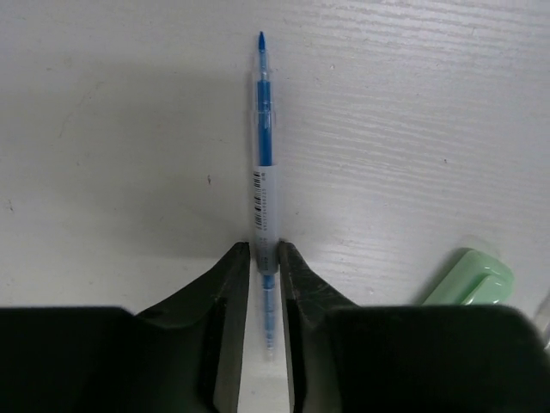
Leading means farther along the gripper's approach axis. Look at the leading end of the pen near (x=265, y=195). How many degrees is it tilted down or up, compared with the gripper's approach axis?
up by 62°
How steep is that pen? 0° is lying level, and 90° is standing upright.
0°
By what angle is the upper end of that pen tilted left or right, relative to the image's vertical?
left by 1°
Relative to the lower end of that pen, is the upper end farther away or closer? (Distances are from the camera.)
closer
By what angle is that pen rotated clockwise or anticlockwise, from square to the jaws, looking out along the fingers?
0°
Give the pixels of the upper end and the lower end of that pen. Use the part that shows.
(x=262, y=32) and (x=269, y=351)
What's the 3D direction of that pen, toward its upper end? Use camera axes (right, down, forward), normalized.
x=-0.01, y=-0.93, z=-0.37
